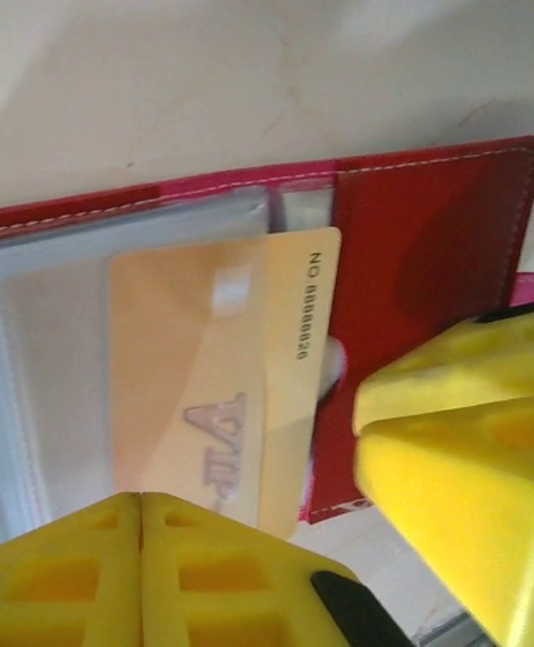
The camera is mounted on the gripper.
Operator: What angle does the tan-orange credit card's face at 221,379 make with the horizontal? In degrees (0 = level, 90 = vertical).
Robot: 0 degrees
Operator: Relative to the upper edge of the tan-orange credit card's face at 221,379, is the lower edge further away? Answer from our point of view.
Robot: Yes
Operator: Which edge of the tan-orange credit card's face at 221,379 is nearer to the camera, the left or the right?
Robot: Left
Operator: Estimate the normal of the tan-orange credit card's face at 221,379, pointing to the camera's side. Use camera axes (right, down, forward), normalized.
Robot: x=0.62, y=0.36, z=-0.70
